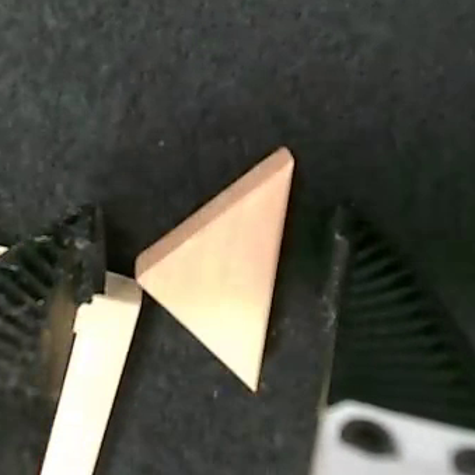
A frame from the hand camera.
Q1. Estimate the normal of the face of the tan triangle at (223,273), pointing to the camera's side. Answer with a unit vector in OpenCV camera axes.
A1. (0.09, 0.50, -0.86)

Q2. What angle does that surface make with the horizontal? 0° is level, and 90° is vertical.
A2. 1°

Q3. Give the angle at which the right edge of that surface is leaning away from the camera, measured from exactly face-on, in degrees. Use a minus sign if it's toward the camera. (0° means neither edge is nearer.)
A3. 5

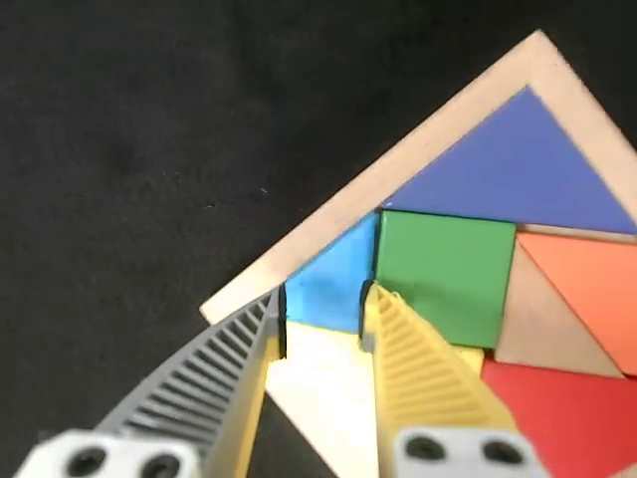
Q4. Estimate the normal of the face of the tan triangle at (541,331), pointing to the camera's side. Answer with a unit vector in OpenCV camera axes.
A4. (-0.13, 0.12, -0.98)

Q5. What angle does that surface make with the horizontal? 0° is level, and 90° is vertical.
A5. 3°

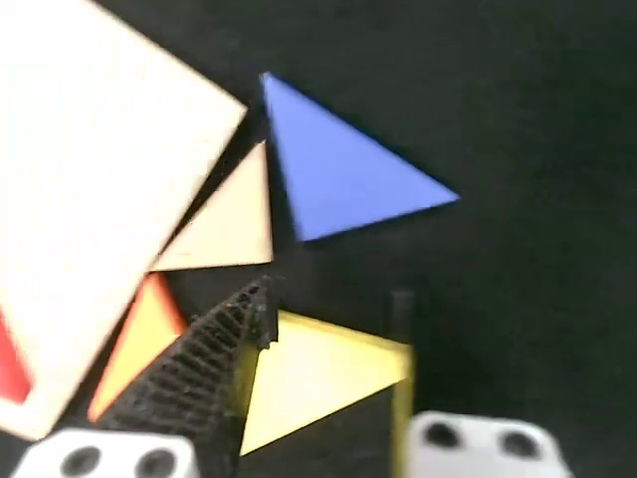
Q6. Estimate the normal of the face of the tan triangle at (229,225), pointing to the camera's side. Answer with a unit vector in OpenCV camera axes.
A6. (0.12, 0.28, -0.95)

